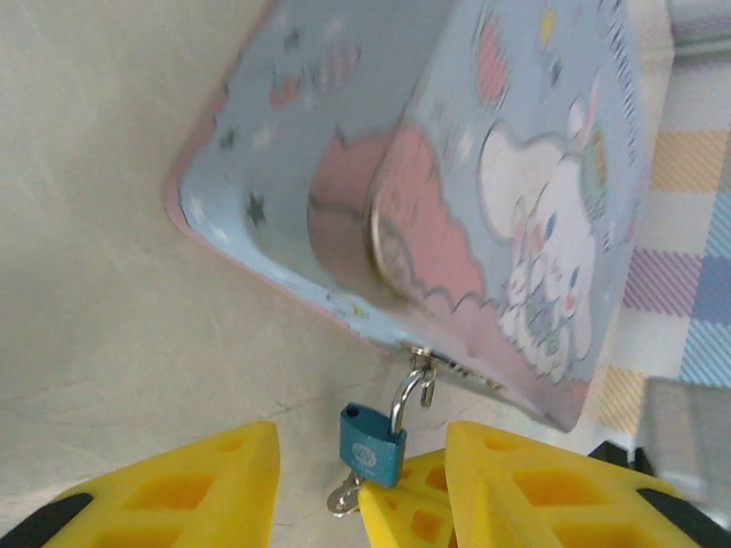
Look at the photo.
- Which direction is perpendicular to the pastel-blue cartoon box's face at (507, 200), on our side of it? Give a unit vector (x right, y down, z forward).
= (0.74, 0.19, -0.64)
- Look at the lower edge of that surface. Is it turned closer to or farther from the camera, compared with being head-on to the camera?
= farther from the camera
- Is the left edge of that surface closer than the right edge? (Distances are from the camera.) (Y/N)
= Y
